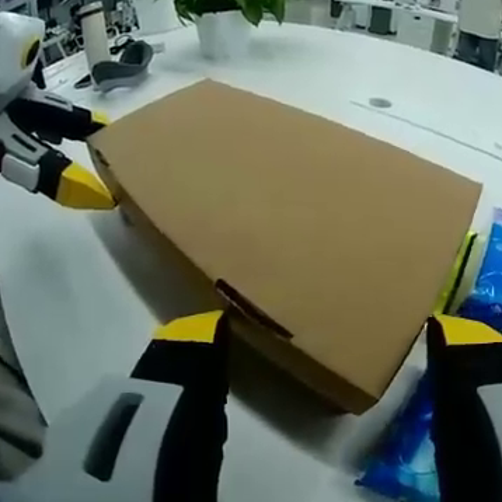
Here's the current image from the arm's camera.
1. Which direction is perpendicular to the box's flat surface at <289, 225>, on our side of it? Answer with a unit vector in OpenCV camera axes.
x=-0.13, y=-0.60, z=-0.79
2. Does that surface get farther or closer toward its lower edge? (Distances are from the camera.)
Closer.
